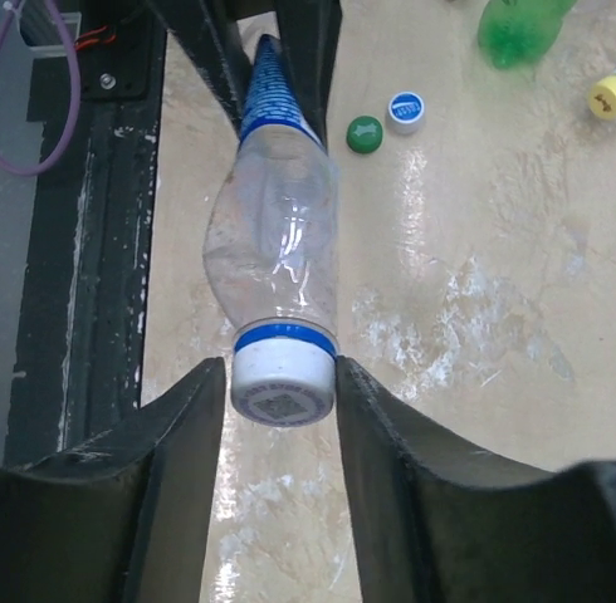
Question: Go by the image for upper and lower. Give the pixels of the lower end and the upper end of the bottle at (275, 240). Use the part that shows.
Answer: (280, 426) and (270, 35)

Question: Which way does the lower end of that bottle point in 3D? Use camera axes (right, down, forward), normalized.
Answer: x=0.05, y=0.87, z=-0.48

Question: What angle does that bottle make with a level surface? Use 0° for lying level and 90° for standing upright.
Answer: 18 degrees

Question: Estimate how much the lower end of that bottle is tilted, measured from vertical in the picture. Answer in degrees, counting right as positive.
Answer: 1

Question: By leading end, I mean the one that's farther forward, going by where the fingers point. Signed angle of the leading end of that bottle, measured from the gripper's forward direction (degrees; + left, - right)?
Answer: 2

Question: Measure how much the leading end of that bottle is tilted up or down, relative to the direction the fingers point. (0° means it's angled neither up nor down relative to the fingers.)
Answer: 12 degrees up

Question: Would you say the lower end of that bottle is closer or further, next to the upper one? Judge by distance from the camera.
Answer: closer

